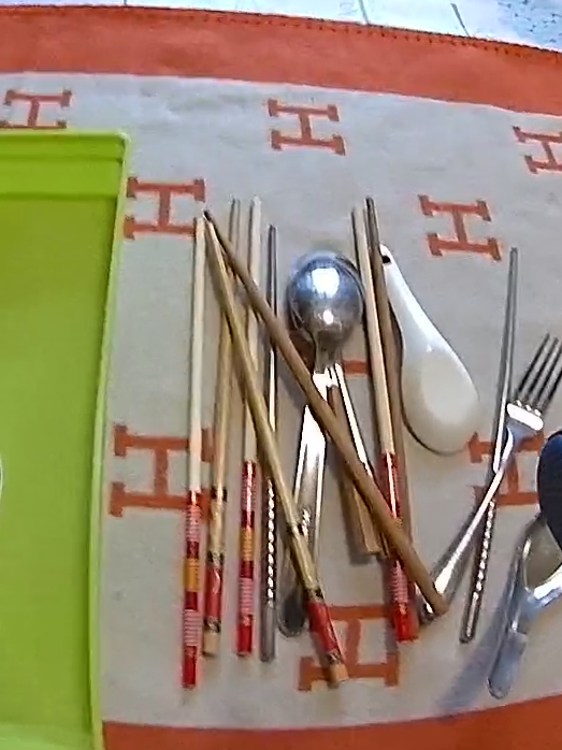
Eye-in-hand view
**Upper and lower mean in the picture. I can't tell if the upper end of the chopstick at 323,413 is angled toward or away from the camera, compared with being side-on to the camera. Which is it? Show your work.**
Ends: upper 206,211; lower 442,613
Axis, lower to upper (right, down, forward): (-0.47, -0.83, 0.31)
Result: Away.

